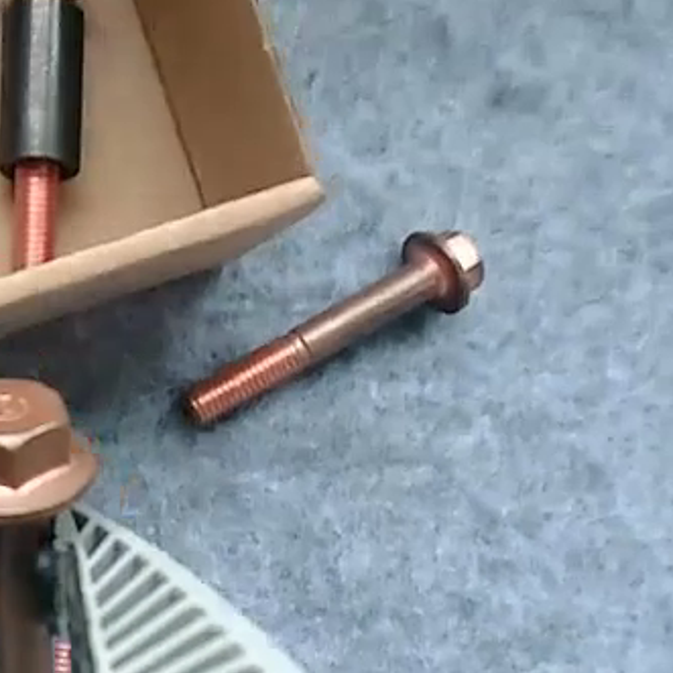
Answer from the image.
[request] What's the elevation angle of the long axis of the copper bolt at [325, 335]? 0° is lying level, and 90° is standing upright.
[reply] 5°
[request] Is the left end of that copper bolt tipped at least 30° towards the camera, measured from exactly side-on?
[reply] No
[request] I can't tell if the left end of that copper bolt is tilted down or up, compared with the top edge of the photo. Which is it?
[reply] Down
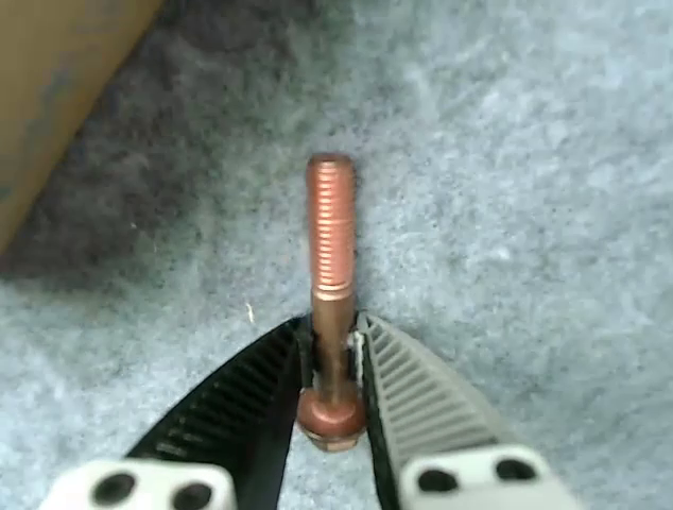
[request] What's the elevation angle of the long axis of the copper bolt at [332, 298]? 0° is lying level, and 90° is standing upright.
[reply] 6°
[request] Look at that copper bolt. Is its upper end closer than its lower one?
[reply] Yes
